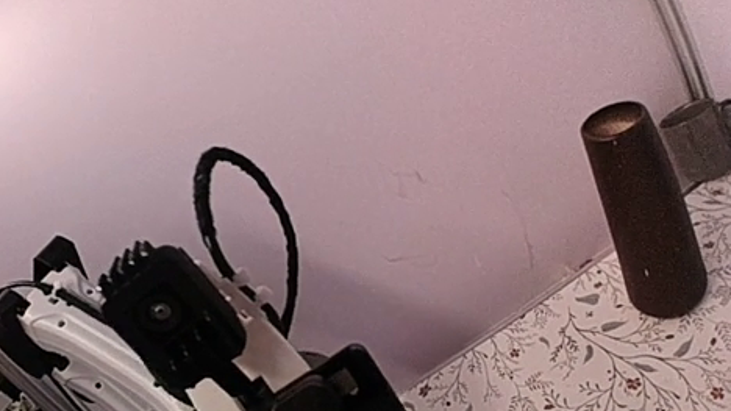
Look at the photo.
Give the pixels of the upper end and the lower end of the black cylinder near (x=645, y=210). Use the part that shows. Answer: (x=607, y=105) and (x=673, y=317)
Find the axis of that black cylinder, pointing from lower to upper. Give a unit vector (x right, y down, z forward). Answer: (-0.52, -0.80, -0.30)
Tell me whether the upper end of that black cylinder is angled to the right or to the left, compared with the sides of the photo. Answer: Left.
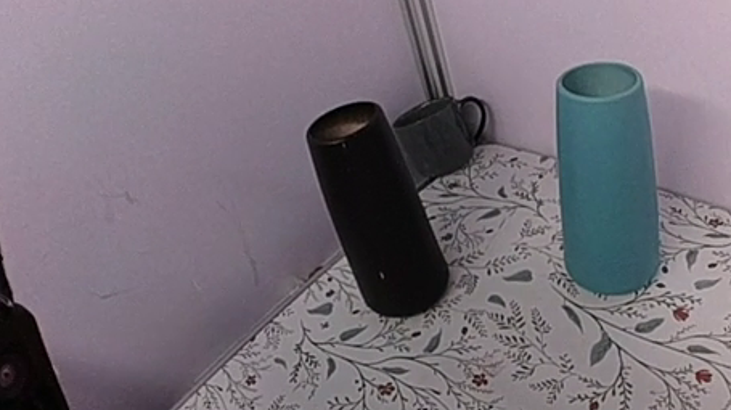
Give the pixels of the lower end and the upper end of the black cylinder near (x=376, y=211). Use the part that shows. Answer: (x=421, y=311) and (x=334, y=110)
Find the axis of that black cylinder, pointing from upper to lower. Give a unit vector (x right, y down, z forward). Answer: (0.35, 0.79, 0.50)
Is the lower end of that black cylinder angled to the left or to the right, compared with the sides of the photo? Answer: Right.
